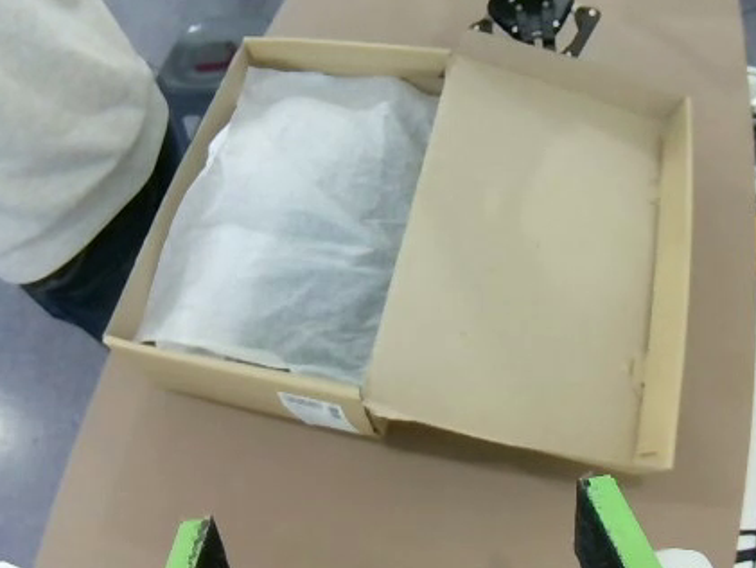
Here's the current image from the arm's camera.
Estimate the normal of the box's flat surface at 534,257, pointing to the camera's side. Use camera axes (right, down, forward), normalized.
x=0.17, y=-0.31, z=-0.94
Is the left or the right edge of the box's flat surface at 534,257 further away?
The right edge
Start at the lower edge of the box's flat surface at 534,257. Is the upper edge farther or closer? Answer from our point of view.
Farther
